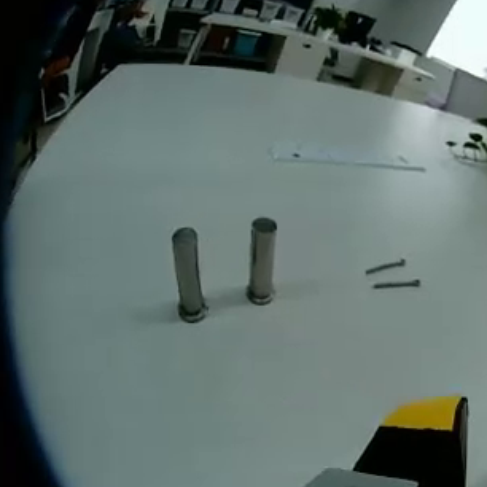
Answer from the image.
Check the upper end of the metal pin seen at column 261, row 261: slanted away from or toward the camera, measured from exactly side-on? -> Toward.
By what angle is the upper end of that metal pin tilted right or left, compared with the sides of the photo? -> Right by 4 degrees.
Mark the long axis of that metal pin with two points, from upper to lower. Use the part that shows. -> column 266, row 218 and column 259, row 304
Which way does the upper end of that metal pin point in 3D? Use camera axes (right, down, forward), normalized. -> (0.05, -0.81, -0.59)
